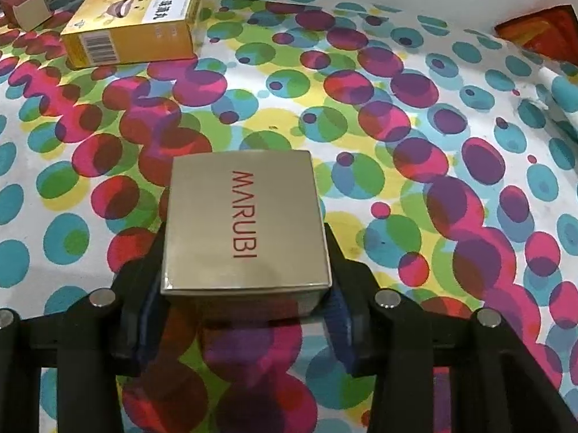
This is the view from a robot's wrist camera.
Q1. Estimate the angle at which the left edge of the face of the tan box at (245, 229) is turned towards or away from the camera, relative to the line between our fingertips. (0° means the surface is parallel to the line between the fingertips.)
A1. 2 deg away

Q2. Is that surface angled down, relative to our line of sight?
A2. nope

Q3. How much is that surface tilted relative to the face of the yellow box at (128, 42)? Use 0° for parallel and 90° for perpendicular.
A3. 89 deg

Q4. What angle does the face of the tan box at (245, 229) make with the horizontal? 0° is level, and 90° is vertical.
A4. 2 deg

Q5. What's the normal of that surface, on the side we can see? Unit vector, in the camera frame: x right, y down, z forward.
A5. (0.07, -0.44, -0.89)

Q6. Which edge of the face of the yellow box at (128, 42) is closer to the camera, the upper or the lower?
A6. upper

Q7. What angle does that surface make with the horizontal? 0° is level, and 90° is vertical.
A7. 90 deg

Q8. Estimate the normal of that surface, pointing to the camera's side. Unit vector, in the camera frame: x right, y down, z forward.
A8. (0.04, 0.89, -0.45)

